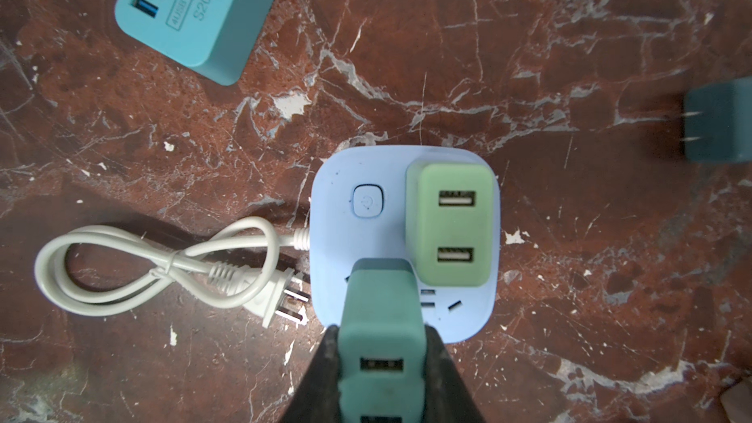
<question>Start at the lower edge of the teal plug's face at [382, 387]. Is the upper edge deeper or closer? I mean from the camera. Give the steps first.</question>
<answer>Normal (right, down, forward): [-0.01, 0.09, -1.00]
Result: Closer</answer>
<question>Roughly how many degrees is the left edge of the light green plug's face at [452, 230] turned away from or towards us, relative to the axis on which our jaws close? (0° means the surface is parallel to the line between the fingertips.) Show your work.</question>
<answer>Normal (right, down, forward): [-0.03, 0.18, -0.98]
Line between the fingertips: [1.00, 0.00, 0.00]
Result: Away by 2°</answer>
